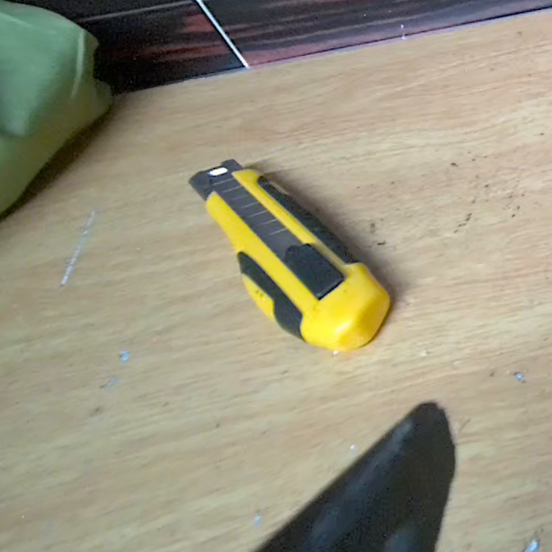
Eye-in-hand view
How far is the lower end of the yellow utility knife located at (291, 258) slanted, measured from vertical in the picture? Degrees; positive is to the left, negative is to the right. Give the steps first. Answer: Ends: lower (361, 348); upper (216, 162)
Result: -38
